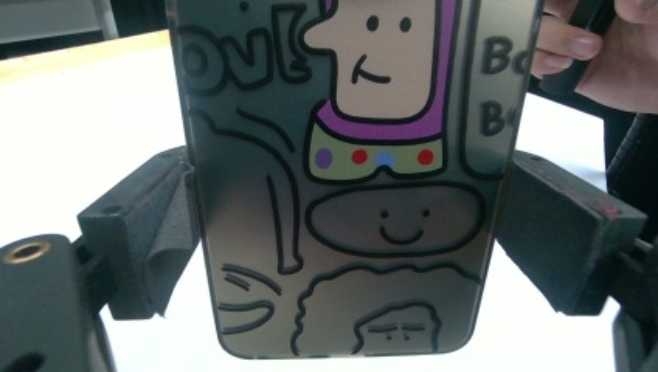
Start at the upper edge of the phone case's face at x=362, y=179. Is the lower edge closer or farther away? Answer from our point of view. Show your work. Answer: Normal (right, down, forward): (0.07, 0.39, -0.92)
Result: farther away
